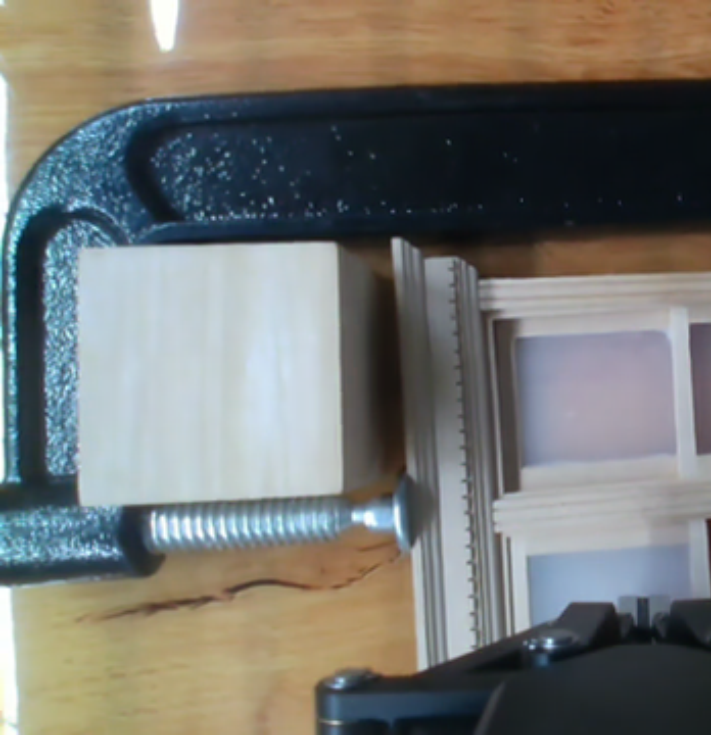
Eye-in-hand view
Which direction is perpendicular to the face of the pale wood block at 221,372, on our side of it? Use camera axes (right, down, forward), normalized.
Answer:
[-0.22, -0.04, -0.97]
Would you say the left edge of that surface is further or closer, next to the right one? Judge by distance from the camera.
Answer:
further
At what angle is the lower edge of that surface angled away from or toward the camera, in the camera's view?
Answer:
toward the camera by 2°
